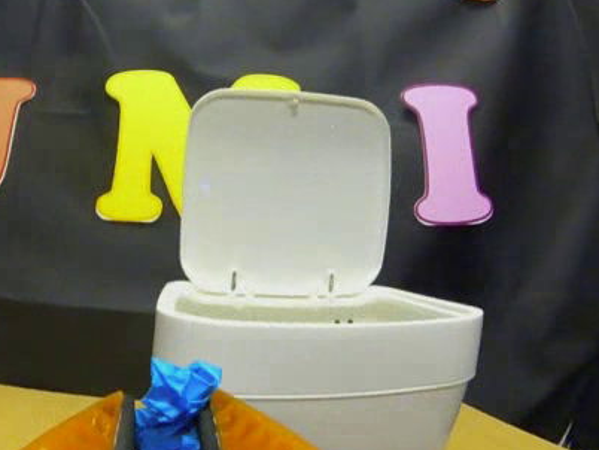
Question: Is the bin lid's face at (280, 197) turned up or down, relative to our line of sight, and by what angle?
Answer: 0°

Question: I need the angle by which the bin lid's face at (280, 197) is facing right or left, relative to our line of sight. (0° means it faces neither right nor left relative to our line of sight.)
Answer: Right by 9°

